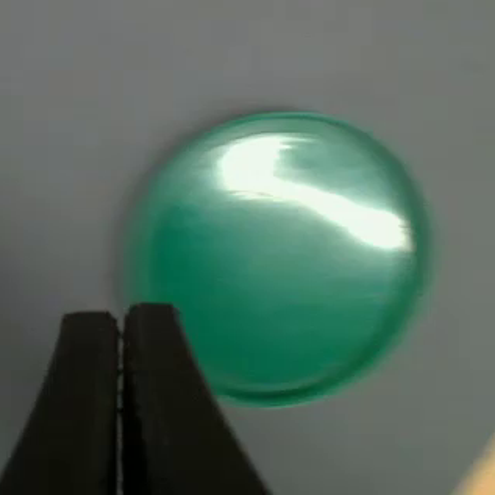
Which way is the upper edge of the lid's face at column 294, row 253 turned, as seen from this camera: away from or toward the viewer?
toward
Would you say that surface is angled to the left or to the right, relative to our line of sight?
right
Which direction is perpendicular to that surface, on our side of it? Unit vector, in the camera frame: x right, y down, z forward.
[0.18, 0.20, -0.96]
